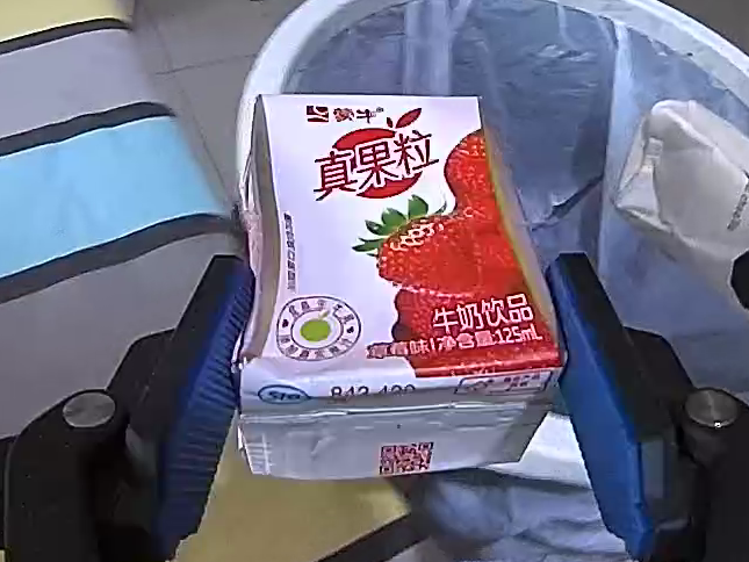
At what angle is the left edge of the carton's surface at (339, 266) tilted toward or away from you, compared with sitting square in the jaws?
Toward me by 3 degrees
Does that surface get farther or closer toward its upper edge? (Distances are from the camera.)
Farther
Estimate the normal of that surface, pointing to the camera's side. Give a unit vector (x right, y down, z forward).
x=0.03, y=-0.55, z=-0.83
